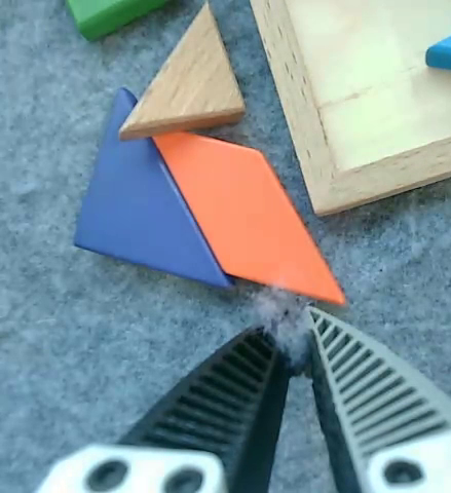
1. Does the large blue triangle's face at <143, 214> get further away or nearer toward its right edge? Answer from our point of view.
nearer
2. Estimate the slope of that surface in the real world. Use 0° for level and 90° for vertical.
1°
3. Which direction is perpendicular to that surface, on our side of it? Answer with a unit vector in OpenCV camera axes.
(-0.30, -0.05, -0.95)
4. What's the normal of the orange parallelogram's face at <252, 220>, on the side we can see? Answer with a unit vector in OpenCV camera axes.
(-0.30, -0.06, -0.95)
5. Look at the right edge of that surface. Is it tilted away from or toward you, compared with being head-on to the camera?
toward me
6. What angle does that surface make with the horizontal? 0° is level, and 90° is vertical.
1°
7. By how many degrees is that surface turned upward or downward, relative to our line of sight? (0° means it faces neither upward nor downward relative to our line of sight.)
upward by 7°
